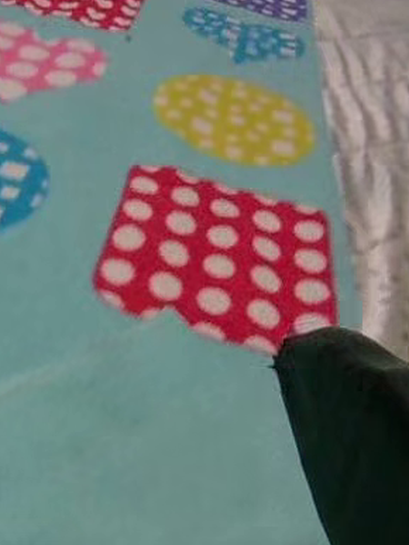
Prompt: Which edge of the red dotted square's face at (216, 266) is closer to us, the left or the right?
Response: The left edge.

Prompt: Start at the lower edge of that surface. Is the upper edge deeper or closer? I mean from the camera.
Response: Deeper.

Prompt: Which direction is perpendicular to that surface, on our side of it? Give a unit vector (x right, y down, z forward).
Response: (0.33, -0.70, -0.63)

